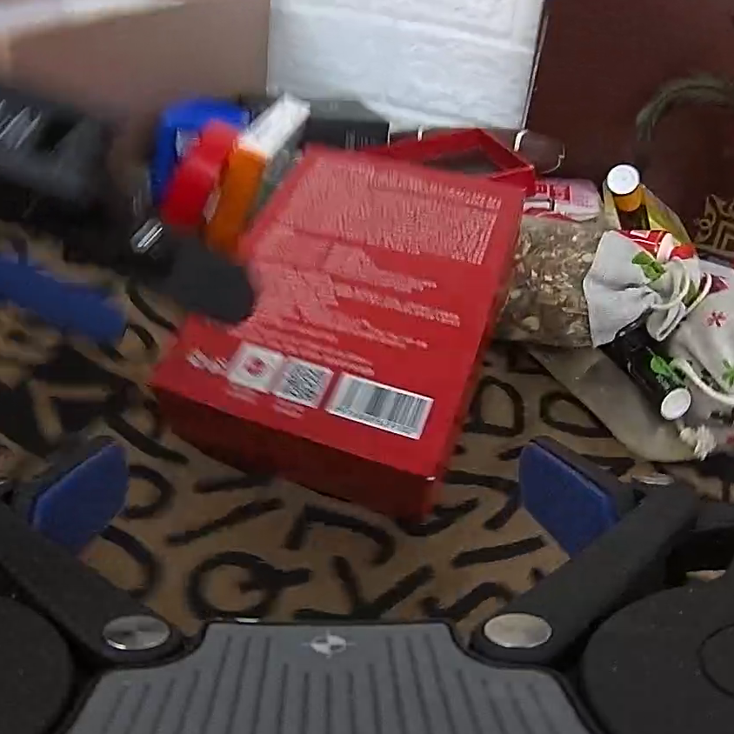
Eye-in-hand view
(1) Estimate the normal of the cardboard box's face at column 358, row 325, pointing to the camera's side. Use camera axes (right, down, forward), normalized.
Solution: [-0.03, -0.54, -0.84]
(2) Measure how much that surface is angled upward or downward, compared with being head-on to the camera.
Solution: 36 degrees up.
